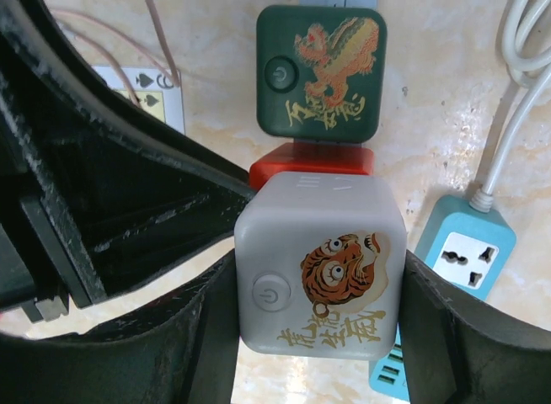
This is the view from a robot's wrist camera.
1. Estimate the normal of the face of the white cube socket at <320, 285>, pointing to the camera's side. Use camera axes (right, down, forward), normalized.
(-0.16, 0.24, -0.96)
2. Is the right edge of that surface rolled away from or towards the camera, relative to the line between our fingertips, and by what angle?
towards by 1 deg
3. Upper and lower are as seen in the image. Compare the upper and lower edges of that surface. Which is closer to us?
upper
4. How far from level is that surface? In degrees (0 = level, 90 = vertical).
8 deg
